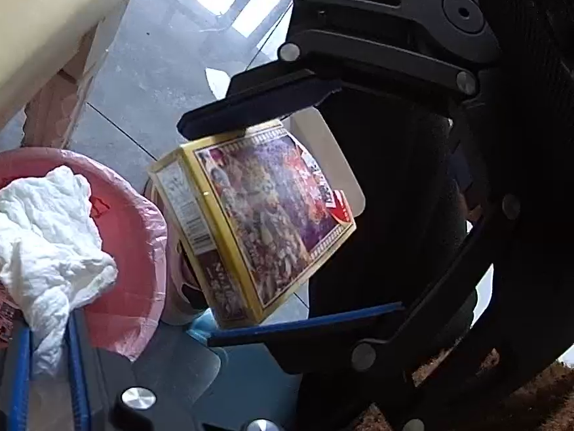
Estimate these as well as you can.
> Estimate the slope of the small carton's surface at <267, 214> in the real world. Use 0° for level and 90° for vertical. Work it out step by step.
Normal (right, down, forward): (0.76, -0.30, -0.57)
Up: (0.63, -0.22, -0.74)
Result: 13 deg
